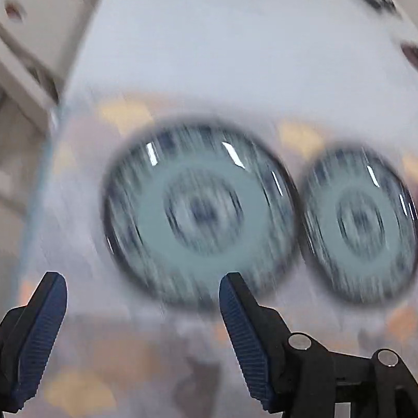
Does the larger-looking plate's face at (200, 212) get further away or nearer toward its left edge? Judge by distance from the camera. Nearer
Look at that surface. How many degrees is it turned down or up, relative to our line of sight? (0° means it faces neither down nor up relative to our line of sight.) 22° up
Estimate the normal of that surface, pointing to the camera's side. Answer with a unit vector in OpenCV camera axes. (0.24, -0.37, -0.90)
